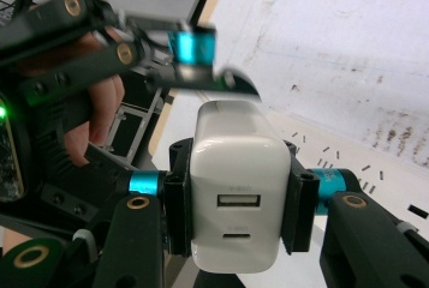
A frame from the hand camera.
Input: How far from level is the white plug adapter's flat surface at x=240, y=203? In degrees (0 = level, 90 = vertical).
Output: 62°
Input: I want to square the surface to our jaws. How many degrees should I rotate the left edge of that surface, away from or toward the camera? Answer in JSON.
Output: {"turn": "toward", "degrees": 1}
